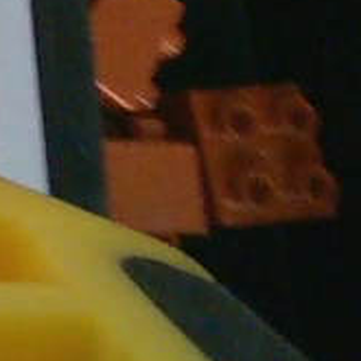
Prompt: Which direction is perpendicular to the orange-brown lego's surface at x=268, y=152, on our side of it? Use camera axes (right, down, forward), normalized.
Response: (0.56, 0.01, -0.83)

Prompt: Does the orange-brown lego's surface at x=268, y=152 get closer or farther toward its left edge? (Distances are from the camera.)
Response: Closer.

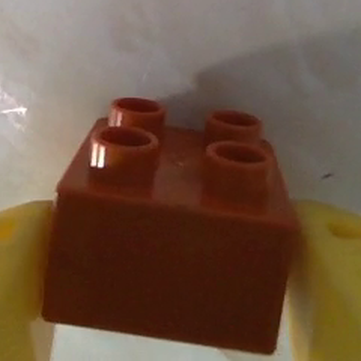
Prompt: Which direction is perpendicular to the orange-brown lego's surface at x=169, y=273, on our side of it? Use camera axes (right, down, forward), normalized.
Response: (-0.05, 0.36, -0.93)

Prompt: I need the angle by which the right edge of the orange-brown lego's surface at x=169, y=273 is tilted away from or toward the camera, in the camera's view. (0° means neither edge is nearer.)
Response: 5 degrees toward the camera.

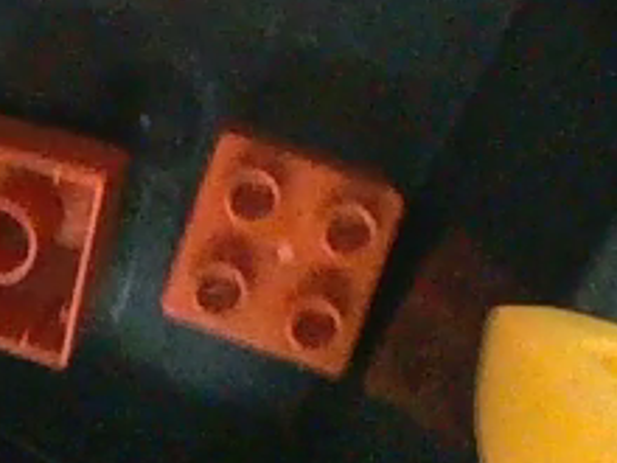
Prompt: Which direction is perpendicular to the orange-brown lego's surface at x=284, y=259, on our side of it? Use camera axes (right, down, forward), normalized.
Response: (0.10, 0.19, -0.98)

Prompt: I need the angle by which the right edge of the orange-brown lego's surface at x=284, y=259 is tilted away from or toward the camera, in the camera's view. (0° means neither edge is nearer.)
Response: 4 degrees away from the camera.

